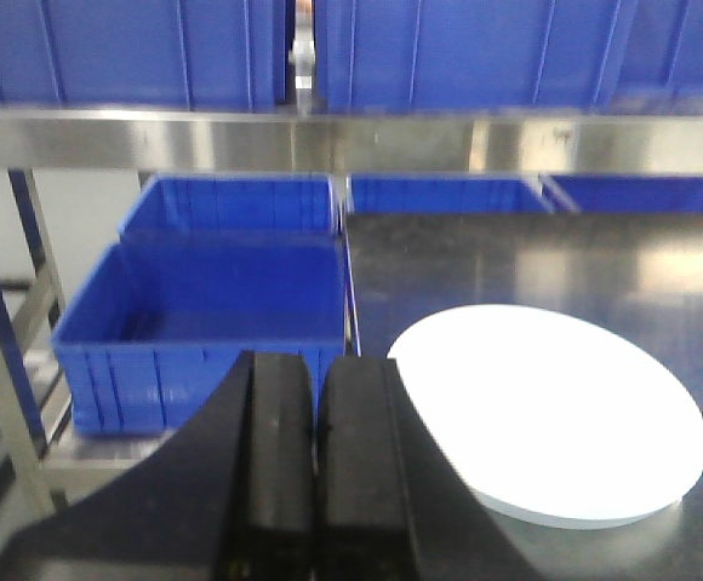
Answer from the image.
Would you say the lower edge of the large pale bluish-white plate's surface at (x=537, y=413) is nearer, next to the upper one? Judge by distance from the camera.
yes
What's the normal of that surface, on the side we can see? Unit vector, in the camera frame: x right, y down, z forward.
x=0.03, y=-0.85, z=-0.53
